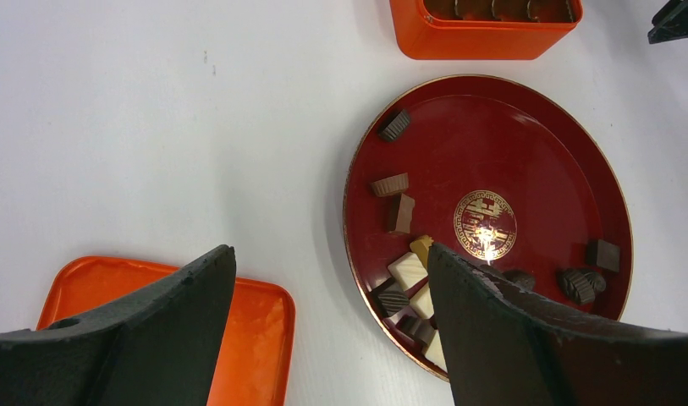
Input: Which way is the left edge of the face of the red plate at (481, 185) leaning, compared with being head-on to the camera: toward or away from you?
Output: toward
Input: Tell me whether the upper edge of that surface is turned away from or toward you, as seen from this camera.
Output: away
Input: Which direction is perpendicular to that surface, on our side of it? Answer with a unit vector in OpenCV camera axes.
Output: [0.23, -0.21, -0.95]
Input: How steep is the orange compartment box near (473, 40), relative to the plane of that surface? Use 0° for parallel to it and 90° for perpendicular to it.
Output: 2 degrees
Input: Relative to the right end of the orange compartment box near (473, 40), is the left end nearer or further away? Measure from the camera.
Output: nearer
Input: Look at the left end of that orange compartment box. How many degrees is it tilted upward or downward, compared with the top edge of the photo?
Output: 2 degrees up
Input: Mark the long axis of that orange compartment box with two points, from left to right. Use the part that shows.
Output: (386, 37) and (574, 43)
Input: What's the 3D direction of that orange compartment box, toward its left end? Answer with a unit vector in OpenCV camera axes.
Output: [-0.97, 0.06, -0.21]
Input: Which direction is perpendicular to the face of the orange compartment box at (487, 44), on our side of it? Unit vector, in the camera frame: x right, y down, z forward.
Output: [0.15, 0.96, -0.23]
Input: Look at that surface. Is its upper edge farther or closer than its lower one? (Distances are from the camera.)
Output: closer
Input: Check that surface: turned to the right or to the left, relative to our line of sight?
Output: right
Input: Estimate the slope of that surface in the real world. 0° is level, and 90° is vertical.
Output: 87 degrees
